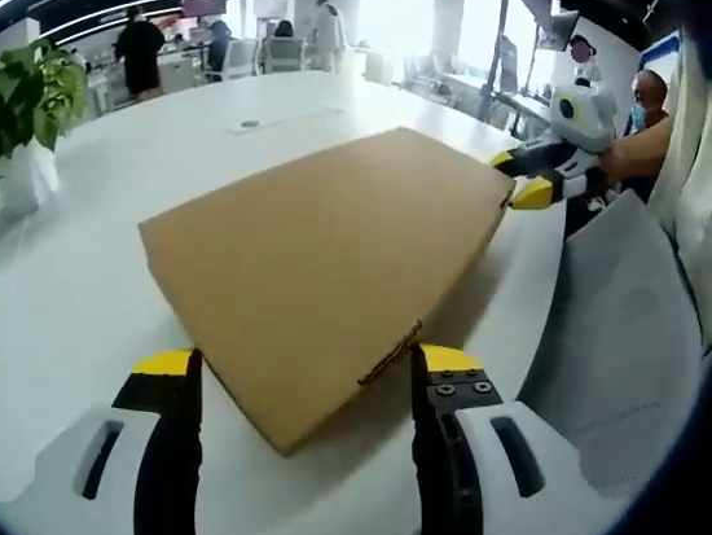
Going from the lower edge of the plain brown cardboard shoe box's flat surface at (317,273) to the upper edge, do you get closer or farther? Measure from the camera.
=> Farther
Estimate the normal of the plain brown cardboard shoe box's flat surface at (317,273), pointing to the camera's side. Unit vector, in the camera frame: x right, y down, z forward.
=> [0.15, -0.66, -0.74]
